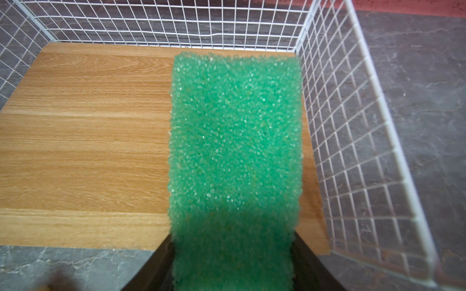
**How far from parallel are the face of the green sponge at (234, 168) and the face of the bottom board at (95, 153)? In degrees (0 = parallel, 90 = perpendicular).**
19°.

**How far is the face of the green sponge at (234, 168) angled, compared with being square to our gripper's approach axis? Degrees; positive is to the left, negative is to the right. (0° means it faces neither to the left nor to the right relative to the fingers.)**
2

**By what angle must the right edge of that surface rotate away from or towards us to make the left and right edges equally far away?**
0°.

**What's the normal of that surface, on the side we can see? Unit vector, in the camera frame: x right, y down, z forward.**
[-0.01, -0.05, -1.00]

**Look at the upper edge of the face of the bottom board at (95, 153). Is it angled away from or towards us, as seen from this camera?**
Away from us.

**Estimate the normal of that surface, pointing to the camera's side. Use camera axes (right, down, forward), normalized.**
[0.03, -0.38, -0.93]

